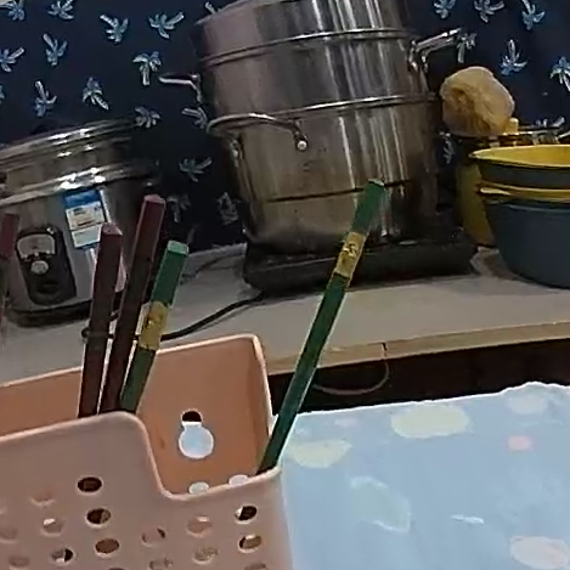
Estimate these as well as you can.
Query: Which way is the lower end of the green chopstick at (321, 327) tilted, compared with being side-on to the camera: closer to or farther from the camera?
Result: Farther
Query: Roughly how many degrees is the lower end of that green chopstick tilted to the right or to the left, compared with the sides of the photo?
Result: Left by 21°
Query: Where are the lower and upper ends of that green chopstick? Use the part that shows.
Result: (263, 475) and (377, 180)
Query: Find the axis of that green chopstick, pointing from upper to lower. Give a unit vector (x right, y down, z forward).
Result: [-0.34, 0.93, 0.12]
